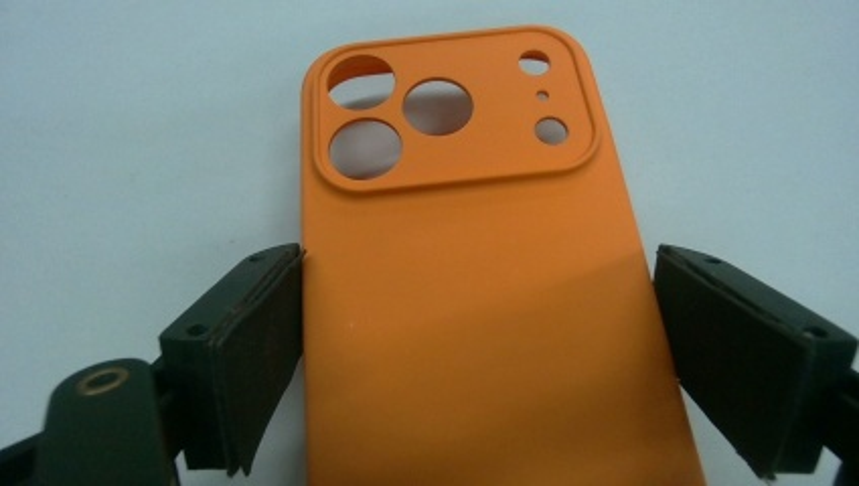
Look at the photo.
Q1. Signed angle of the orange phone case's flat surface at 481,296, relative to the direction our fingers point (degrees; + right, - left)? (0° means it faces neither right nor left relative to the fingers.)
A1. -1

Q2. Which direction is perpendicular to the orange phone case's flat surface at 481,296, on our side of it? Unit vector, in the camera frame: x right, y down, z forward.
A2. [-0.02, -0.24, -0.97]

